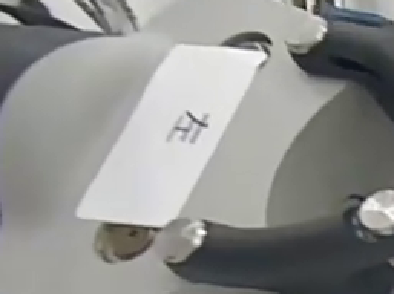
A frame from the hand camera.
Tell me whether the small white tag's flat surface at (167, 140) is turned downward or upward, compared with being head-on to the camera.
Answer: upward
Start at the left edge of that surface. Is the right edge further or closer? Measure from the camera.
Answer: closer
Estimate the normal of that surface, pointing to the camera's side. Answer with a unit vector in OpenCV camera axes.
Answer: (-0.58, -0.57, -0.58)
